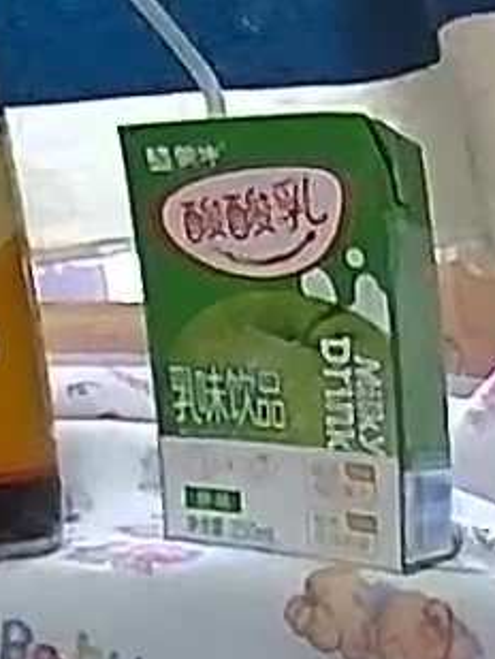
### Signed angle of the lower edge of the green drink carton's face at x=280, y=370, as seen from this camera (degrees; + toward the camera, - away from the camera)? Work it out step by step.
Normal (right, down, forward): (-0.42, -0.04, -0.91)
Result: 1

